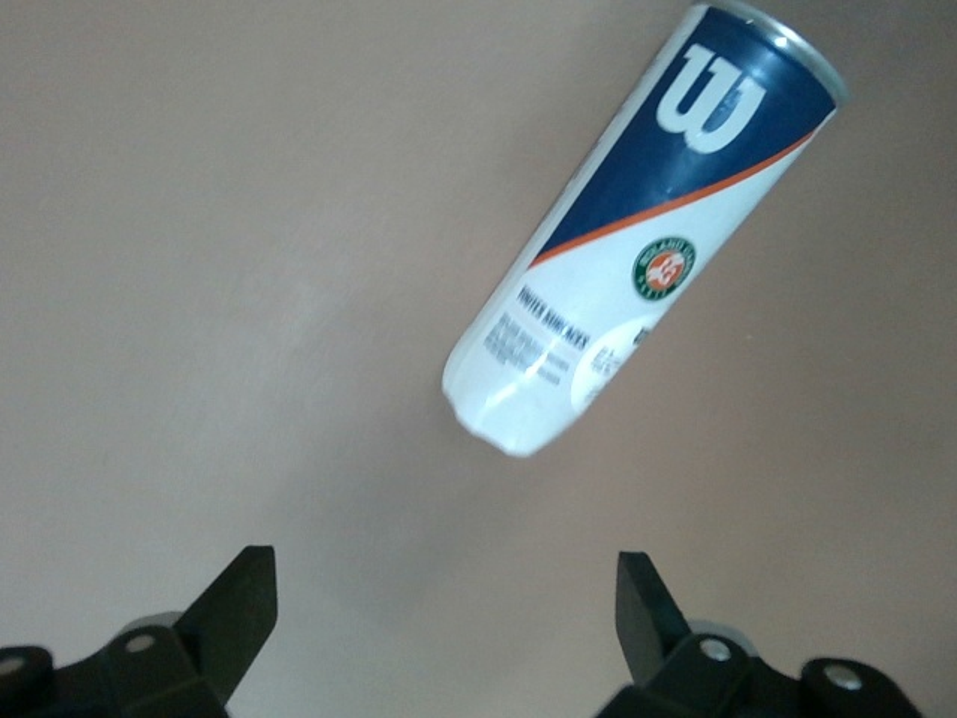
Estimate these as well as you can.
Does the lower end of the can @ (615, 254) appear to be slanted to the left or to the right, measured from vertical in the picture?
to the left
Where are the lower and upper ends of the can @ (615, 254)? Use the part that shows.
(479, 438) and (784, 25)
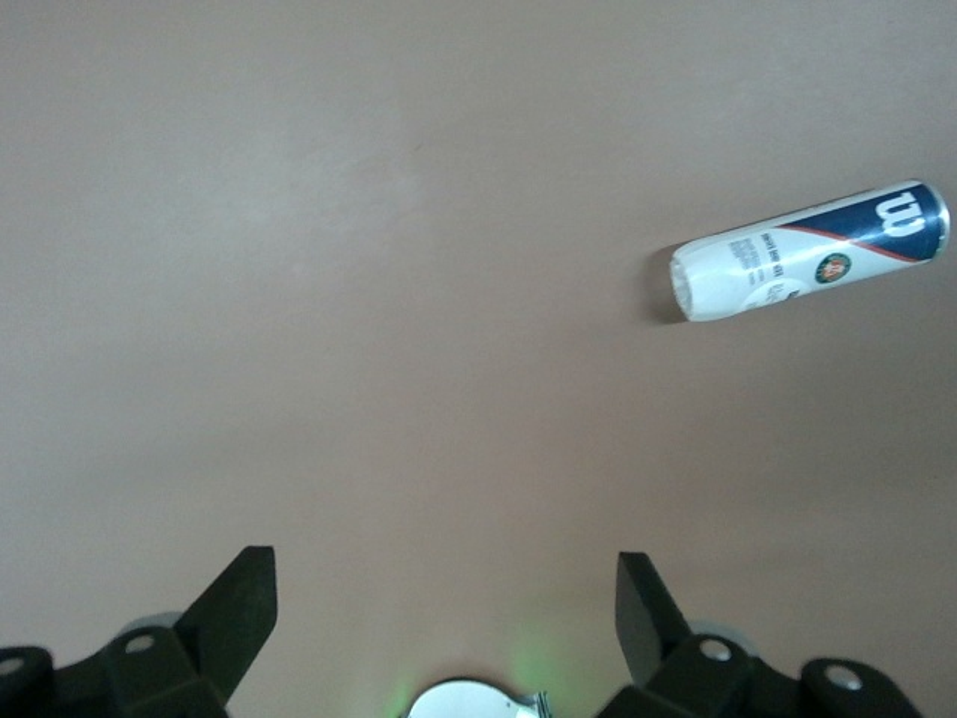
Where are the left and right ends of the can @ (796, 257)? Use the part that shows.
(673, 290) and (949, 216)
